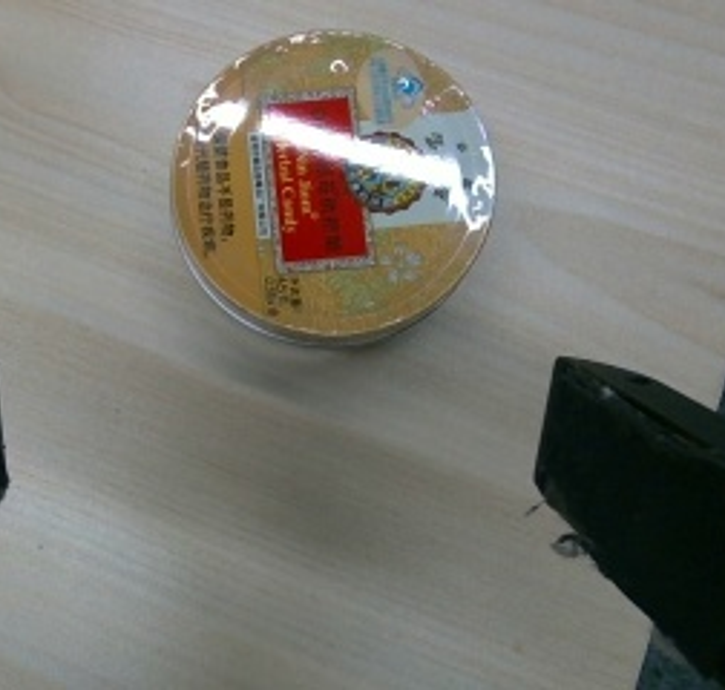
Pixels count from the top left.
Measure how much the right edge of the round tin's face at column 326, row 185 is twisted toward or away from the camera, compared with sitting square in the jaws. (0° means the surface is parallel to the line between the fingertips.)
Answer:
Toward the camera by 4°
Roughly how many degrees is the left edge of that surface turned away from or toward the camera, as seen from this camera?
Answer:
Toward the camera by 7°
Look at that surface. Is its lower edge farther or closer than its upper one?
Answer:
Closer
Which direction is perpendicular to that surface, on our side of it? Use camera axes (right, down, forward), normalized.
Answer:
[0.17, -0.14, -0.97]
